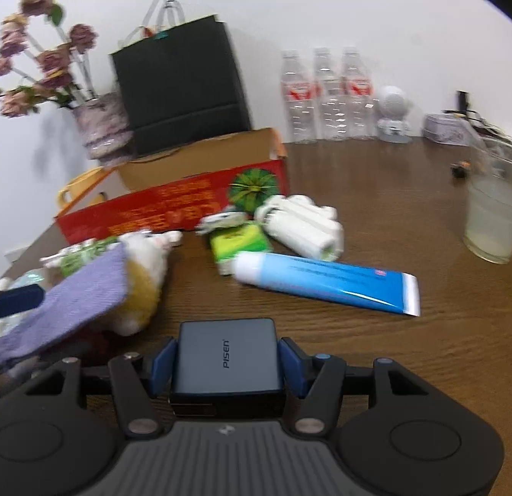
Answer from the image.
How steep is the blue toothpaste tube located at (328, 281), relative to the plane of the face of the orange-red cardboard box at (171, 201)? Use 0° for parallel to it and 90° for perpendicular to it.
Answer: 17°.
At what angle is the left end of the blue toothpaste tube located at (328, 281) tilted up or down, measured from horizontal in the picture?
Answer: Up by 11°.
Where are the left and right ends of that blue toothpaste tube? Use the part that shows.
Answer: (233, 264) and (422, 299)
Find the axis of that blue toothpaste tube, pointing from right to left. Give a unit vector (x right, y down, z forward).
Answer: x=-0.95, y=-0.15, z=0.26
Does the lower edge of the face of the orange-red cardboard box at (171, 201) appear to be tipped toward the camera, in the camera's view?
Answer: No.
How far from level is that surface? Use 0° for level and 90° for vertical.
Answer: 87°.
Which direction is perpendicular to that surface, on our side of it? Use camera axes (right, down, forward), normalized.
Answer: x=0.00, y=0.60, z=-0.80
